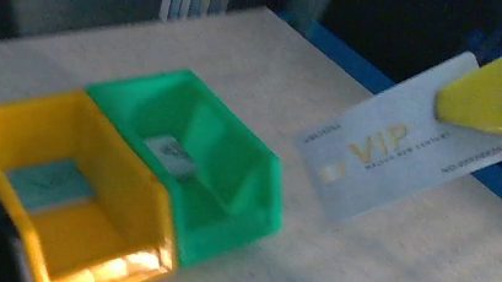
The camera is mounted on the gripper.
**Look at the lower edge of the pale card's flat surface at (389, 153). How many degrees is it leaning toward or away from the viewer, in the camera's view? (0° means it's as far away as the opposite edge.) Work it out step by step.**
Normal (right, down, forward): (-0.14, -0.14, -0.98)
Result: 6 deg toward

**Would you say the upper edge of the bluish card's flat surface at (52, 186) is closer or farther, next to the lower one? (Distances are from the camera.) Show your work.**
Normal (right, down, forward): (0.38, -0.75, -0.54)
Result: farther

